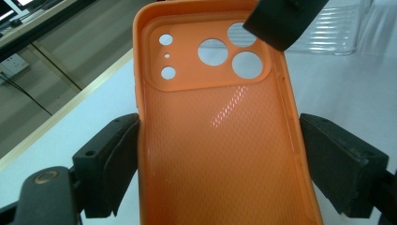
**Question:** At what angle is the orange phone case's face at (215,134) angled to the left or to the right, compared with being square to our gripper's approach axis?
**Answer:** 0 deg

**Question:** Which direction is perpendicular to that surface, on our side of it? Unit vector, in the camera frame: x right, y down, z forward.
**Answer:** [0.00, -0.23, -0.97]

